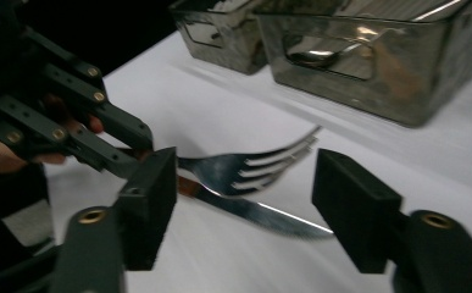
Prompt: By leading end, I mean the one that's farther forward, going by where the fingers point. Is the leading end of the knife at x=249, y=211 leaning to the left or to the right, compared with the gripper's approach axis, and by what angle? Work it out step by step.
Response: Ends: left x=175, y=185; right x=332, y=240
Axis, right to left (right, down, forward): (-0.84, -0.17, 0.51)
Fingers: (-0.06, -0.29, 0.95)
Result: left by 54°

